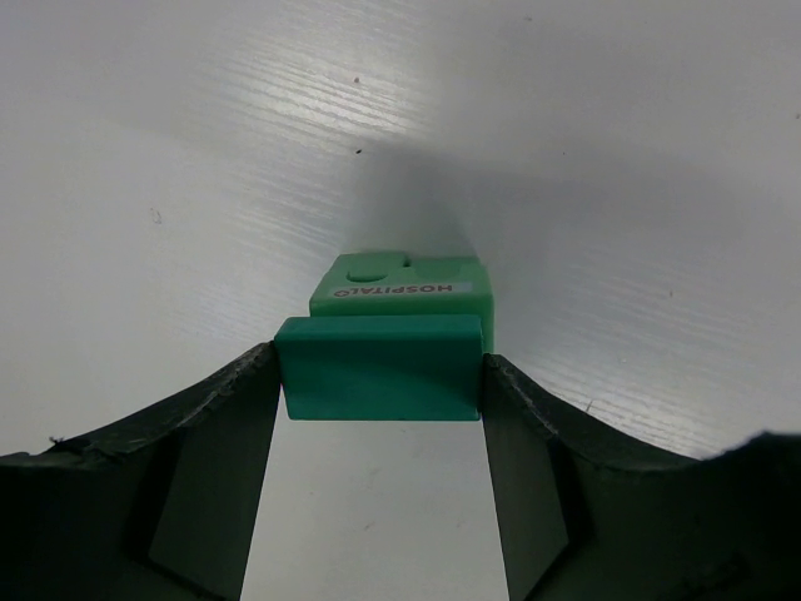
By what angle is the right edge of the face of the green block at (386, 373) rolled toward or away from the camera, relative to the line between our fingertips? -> Toward the camera by 4 deg.
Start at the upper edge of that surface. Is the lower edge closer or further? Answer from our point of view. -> Further.
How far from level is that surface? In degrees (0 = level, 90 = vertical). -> 1 deg.
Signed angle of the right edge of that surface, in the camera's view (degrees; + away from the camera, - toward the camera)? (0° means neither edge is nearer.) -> -7
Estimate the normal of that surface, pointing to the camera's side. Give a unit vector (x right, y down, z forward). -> (-0.07, 0.39, -0.92)
